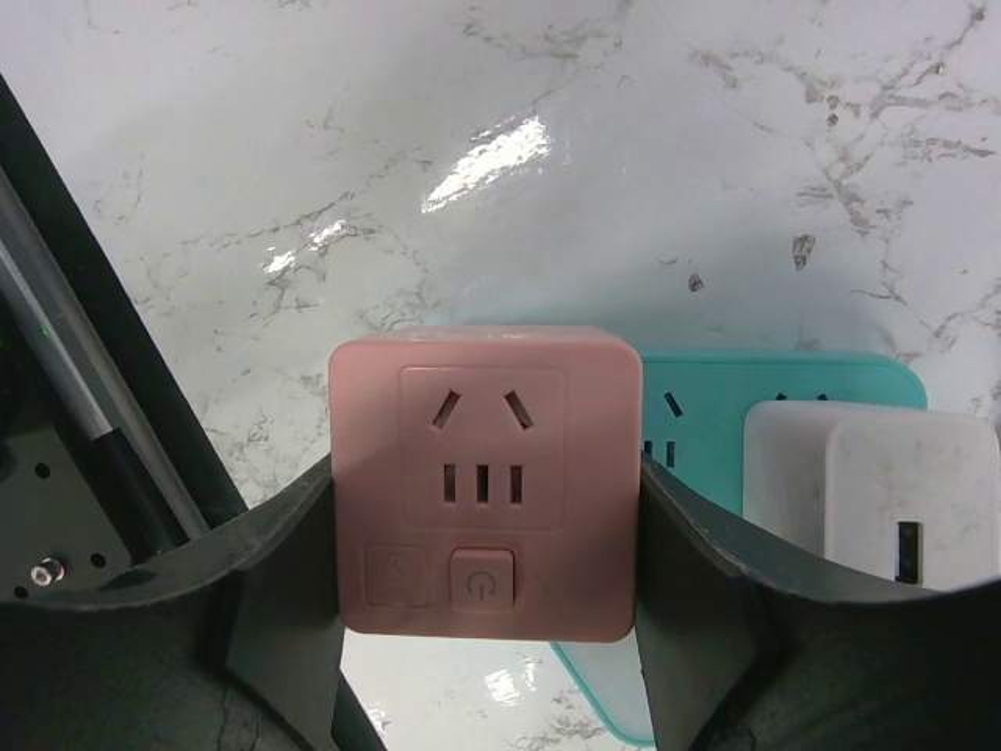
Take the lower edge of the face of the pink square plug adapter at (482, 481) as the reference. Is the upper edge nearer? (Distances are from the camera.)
Yep

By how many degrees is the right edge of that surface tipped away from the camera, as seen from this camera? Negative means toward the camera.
-3

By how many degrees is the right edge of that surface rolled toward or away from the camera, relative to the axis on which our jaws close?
2 deg toward

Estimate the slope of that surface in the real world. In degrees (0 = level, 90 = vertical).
10 deg

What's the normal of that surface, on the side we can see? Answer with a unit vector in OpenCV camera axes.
x=-0.03, y=0.07, z=-1.00

